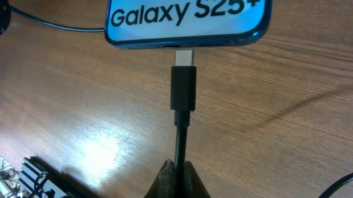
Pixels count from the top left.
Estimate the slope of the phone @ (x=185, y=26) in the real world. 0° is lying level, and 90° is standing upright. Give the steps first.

Ends: left (x=103, y=28); right (x=269, y=25)
Axis, right to left (right, down, forward): [-0.90, -0.13, 0.41]
Up: [-0.44, -0.12, -0.89]
Result: 2°

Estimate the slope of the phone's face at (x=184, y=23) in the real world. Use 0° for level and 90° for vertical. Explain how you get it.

Normal (right, down, forward): [-0.42, -0.03, -0.91]
Up: [-0.44, -0.12, -0.89]
Result: 5°

